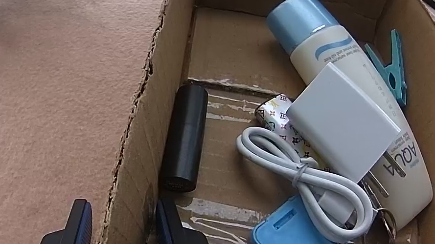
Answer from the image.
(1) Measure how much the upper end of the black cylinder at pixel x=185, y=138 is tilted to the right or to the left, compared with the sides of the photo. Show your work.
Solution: Ends: upper x=192, y=83; lower x=176, y=193
Result: 8 deg right.
